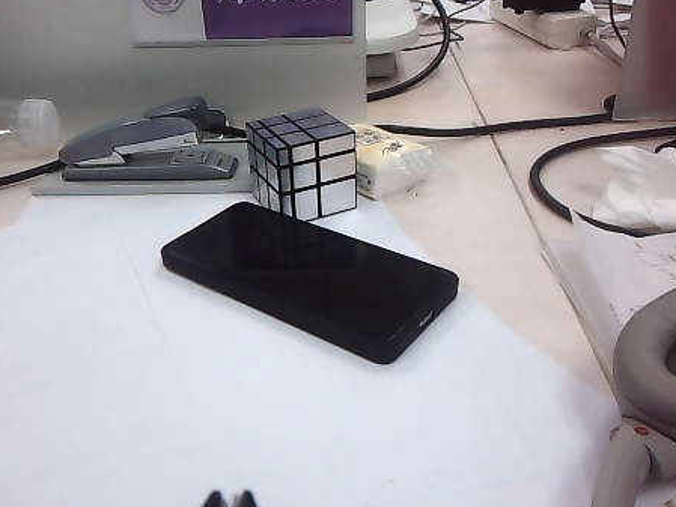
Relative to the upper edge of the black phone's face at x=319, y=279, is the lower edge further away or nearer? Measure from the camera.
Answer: nearer
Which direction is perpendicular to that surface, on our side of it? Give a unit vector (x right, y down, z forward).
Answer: [-0.04, -0.84, -0.54]
